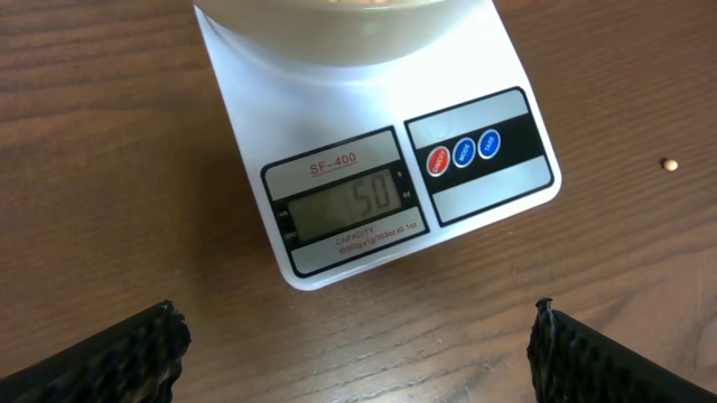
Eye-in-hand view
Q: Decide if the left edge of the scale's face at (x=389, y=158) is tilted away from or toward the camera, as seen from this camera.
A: Toward the camera.
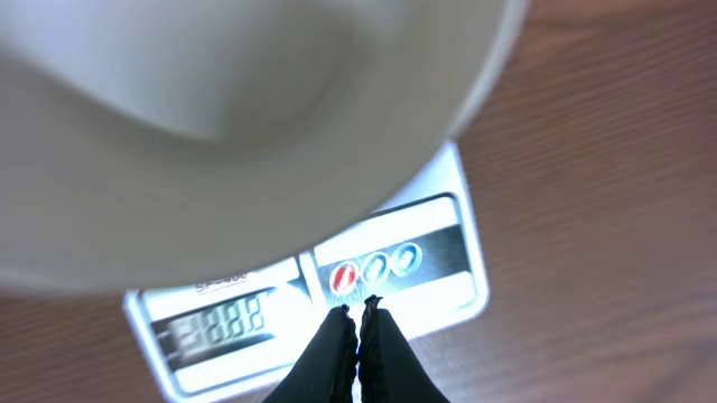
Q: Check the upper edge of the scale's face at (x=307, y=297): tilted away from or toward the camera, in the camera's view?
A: Toward the camera.
